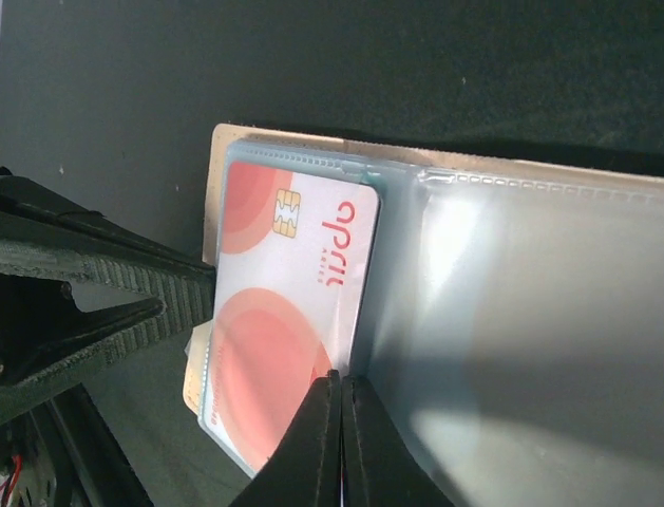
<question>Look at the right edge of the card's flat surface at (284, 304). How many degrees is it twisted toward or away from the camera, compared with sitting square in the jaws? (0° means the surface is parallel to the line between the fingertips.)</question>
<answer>39 degrees toward</answer>
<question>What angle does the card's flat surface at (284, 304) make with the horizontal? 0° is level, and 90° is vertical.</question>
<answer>3 degrees</answer>
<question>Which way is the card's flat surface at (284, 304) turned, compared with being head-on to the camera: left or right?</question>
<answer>left</answer>
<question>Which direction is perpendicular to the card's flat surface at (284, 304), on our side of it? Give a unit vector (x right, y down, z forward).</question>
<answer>[-0.64, 0.02, -0.77]</answer>
